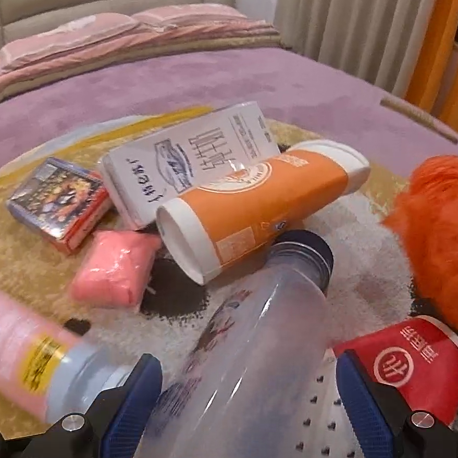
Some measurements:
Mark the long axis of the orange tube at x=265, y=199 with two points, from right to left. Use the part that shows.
x=362, y=149 and x=170, y=254
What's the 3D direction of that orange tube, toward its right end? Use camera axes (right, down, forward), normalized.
x=0.82, y=-0.48, z=0.31
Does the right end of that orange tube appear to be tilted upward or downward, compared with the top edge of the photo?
up
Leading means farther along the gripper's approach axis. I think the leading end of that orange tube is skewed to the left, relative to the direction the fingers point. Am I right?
no
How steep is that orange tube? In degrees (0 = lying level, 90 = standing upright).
9 degrees
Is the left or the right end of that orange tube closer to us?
left
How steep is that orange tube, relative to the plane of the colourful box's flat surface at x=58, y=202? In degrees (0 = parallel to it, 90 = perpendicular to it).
0 degrees
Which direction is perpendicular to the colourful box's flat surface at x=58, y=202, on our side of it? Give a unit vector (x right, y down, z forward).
x=-0.04, y=-0.59, z=-0.81
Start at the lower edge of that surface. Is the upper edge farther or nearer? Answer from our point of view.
farther
